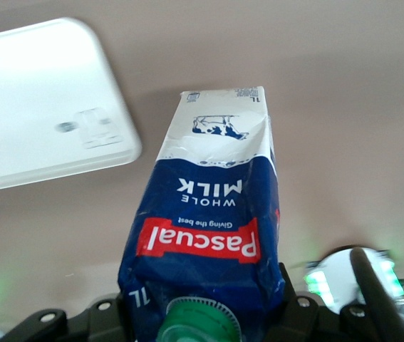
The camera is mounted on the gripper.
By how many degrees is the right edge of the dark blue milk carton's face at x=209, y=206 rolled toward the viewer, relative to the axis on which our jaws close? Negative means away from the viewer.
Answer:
1
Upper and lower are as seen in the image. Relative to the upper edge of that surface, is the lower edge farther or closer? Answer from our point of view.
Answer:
closer
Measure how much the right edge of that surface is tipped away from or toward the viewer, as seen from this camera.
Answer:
6° toward
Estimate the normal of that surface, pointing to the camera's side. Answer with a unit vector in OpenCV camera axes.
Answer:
(-0.09, -0.77, -0.63)
